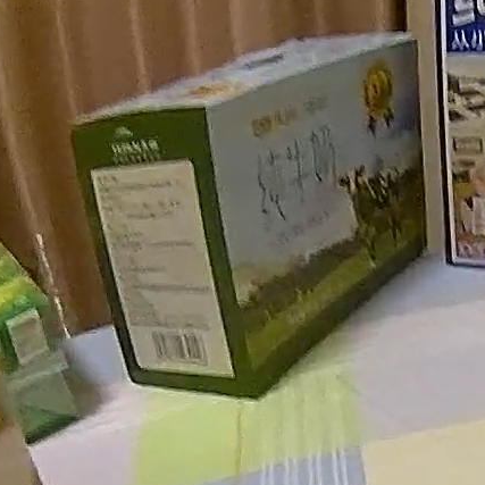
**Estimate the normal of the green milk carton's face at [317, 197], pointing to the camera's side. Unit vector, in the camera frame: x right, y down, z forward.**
x=0.79, y=0.03, z=-0.62

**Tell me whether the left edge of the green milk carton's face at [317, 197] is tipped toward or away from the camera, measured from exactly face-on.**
Toward.

